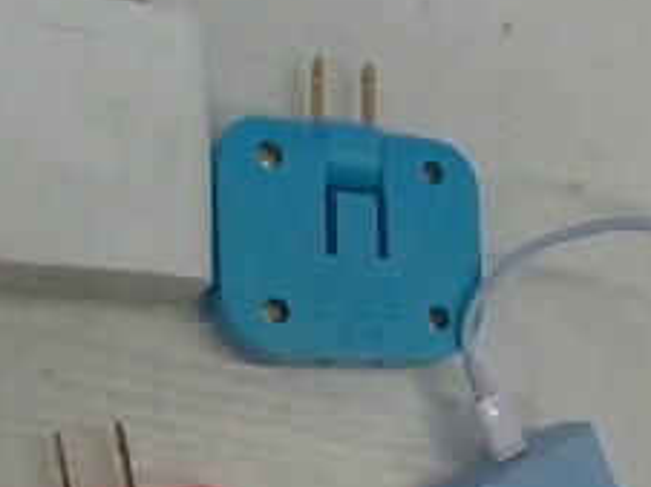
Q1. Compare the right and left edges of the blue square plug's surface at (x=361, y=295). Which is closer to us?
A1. Left.

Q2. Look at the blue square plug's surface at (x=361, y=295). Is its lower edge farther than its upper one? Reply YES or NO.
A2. NO

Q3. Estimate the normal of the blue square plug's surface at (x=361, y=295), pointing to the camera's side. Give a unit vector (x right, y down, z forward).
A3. [0.30, -0.22, -0.93]

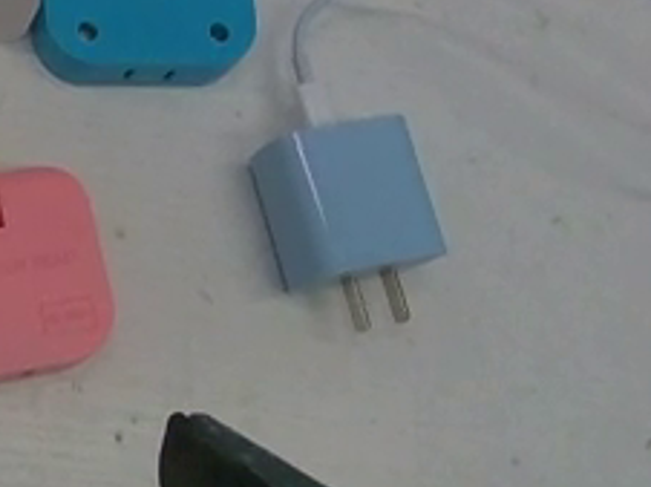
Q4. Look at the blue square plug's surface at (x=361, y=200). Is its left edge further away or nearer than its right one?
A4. Nearer.

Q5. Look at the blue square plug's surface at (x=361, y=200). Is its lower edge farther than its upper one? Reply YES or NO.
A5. NO

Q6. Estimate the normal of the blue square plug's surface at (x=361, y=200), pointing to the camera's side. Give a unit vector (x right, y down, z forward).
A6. [0.46, -0.28, -0.84]

